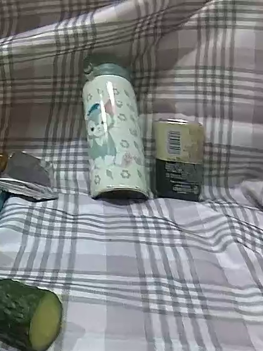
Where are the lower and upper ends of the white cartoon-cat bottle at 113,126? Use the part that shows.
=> 119,199 and 102,53
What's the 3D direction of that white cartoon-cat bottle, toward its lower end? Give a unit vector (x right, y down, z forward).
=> [0.05, 0.91, -0.41]
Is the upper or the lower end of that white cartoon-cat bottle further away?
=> upper
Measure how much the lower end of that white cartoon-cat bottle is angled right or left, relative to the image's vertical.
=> 7° right
